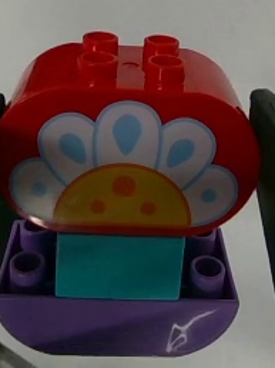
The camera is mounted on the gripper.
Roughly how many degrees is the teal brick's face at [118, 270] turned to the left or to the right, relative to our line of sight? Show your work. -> Normal (right, down, forward): (0.03, 0.47, -0.88)
Result: 0 deg
